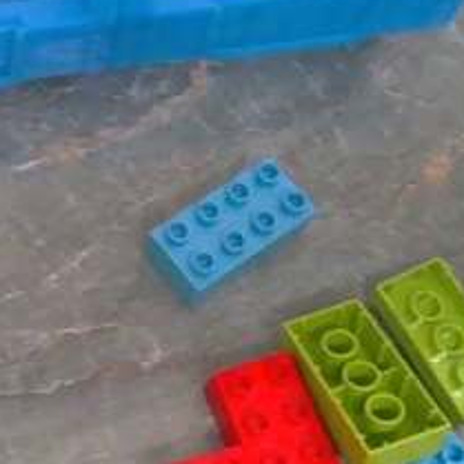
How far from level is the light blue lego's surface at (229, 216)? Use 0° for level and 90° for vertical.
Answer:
0 degrees
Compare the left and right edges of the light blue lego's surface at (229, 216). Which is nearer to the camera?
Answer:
The left edge
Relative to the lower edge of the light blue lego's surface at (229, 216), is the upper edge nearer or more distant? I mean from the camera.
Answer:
More distant
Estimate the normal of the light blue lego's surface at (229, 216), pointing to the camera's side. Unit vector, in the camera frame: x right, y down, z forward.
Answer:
[0.24, -0.46, -0.85]
